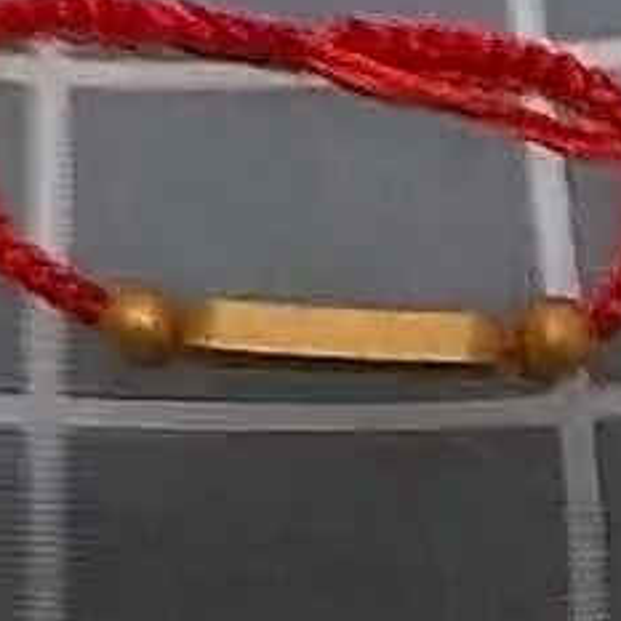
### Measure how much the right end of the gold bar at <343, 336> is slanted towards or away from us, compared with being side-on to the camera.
away by 3°

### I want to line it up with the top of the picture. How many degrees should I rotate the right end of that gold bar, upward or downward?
turn it up by 3°

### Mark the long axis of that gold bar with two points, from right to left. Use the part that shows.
<507, 342> and <179, 325>

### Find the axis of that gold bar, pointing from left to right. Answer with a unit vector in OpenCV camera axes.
[1.00, 0.07, 0.04]

